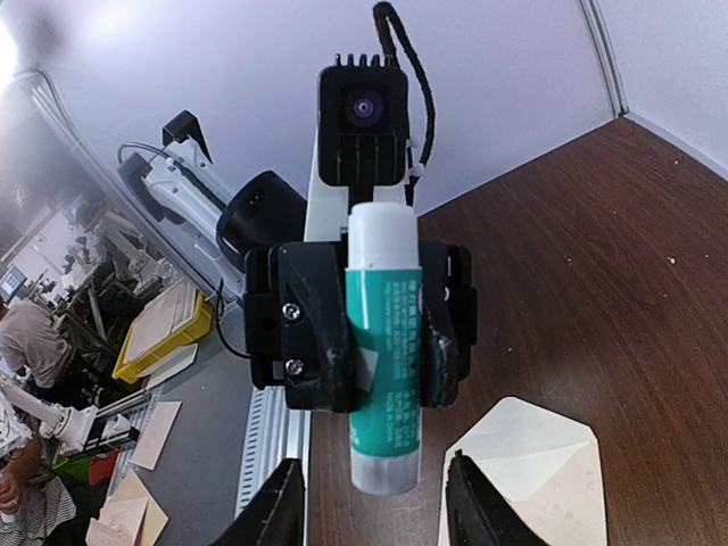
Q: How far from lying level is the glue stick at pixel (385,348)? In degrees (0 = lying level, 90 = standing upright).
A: 41 degrees
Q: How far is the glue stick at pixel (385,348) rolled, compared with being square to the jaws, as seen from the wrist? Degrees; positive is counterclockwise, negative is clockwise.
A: -1
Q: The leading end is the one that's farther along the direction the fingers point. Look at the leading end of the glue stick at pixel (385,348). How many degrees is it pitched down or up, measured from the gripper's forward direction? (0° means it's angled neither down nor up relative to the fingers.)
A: up by 64 degrees
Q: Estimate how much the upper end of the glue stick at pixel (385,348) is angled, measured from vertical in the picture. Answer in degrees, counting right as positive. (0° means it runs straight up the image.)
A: 0
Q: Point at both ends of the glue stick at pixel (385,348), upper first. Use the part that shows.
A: (383,202) and (384,494)
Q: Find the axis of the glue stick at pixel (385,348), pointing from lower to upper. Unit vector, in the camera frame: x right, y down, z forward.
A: x=-0.01, y=-1.00, z=0.04
